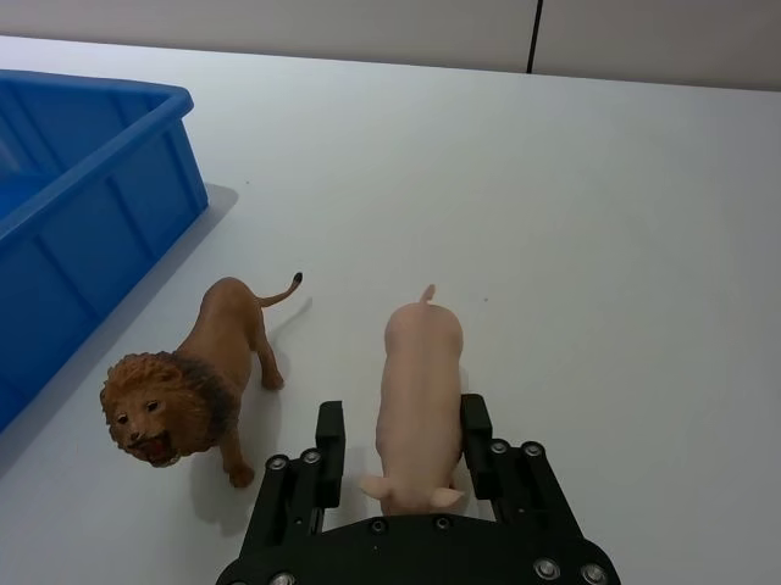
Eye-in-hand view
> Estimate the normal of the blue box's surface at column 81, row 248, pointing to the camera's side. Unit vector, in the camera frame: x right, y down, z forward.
(0.96, 0.23, -0.16)
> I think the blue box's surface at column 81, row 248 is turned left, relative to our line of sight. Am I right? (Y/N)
N
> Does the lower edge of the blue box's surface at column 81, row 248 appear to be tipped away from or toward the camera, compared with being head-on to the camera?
Away.
